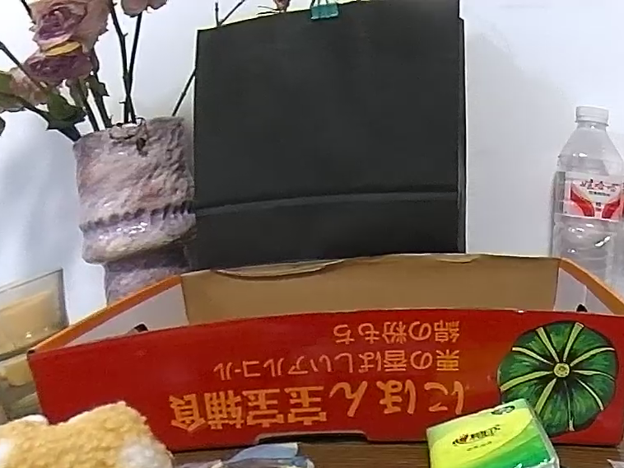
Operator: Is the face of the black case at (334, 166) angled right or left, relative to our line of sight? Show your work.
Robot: Normal (right, down, forward): x=-0.31, y=0.08, z=-0.95
Result: left
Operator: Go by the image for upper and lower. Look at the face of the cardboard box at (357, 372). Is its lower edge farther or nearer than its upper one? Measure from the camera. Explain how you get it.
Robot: Normal (right, down, forward): x=-0.25, y=0.14, z=-0.96
Result: farther
